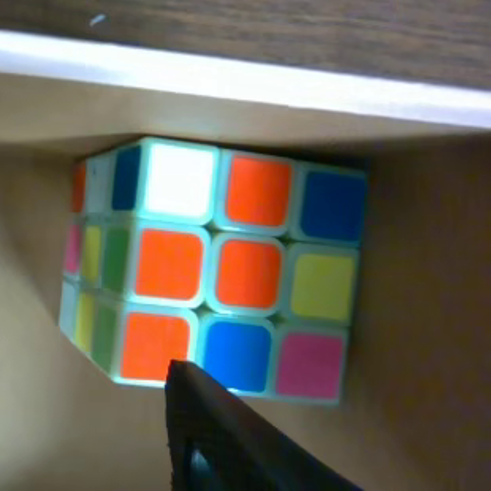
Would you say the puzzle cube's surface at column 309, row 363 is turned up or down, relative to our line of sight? Down.
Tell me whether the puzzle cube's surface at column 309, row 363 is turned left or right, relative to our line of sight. Right.
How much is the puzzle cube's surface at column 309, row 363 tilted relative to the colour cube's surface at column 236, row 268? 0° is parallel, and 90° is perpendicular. 2°.
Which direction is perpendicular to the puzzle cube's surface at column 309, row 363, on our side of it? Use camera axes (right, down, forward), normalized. (0.51, 0.09, -0.86)
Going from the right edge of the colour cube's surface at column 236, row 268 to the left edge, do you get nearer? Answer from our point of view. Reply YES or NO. YES
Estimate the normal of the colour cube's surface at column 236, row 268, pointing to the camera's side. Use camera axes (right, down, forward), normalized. (0.53, 0.07, -0.84)
